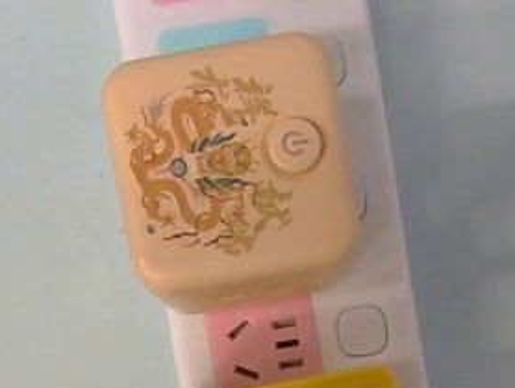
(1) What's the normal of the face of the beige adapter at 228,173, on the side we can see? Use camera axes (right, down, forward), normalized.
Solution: (-0.02, -0.23, -0.97)
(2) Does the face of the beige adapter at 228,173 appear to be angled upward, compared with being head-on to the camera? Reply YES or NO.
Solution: YES
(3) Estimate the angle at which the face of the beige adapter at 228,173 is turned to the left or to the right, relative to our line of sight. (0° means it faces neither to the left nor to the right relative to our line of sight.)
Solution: Left by 3°
